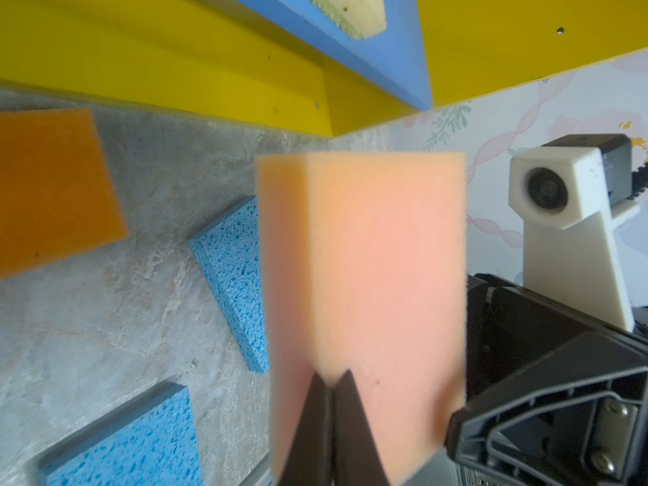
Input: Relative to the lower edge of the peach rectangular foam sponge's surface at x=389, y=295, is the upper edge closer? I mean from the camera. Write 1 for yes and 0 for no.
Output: 1
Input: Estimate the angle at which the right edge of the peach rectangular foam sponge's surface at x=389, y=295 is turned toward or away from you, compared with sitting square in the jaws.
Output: 38° away.
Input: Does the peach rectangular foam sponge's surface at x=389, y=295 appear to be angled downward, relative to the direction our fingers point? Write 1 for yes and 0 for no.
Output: 0
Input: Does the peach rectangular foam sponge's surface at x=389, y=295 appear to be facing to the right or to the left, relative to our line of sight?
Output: Right.
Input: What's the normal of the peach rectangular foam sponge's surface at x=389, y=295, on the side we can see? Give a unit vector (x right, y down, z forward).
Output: (0.60, 0.16, -0.78)
